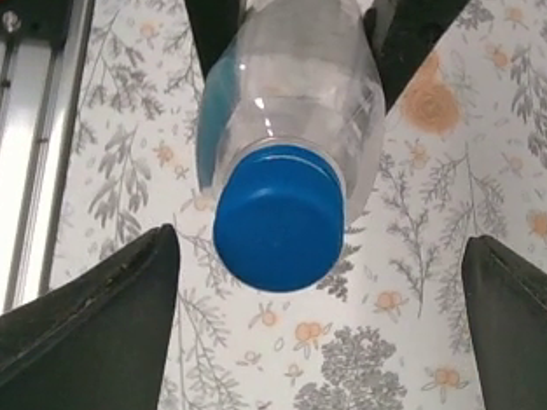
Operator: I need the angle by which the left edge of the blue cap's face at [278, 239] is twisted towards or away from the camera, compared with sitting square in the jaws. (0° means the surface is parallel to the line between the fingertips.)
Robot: 2° towards
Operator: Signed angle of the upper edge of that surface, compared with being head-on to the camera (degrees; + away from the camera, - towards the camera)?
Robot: -28
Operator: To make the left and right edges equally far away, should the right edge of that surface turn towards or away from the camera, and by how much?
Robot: turn it 3° away from the camera
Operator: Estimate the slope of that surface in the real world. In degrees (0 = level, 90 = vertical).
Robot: 43°
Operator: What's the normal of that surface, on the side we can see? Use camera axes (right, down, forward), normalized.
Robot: x=-0.05, y=0.42, z=-0.91
